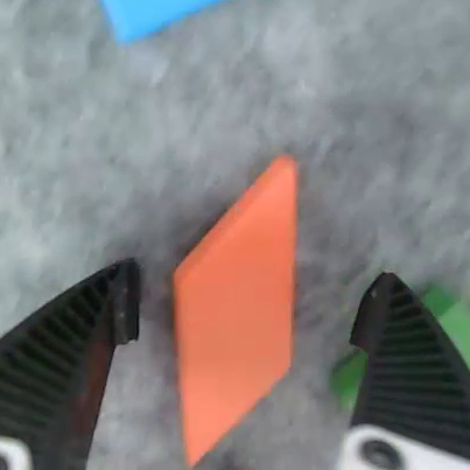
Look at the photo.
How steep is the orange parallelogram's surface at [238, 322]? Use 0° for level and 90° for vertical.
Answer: 1°
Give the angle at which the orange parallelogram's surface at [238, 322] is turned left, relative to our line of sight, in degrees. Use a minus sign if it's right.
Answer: -16
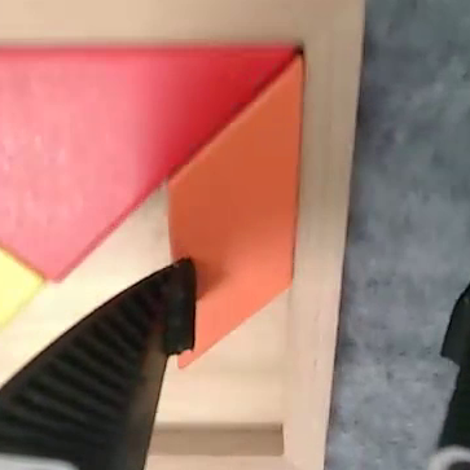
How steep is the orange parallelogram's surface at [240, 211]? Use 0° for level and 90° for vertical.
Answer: 2°
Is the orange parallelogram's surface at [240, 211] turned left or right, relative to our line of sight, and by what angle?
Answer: 0°
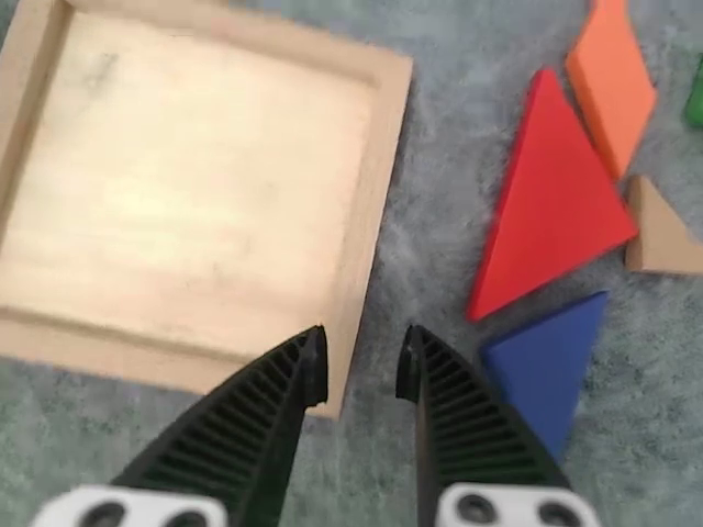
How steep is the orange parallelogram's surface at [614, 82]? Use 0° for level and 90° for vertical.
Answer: 5°
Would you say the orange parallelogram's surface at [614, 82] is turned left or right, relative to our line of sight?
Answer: right
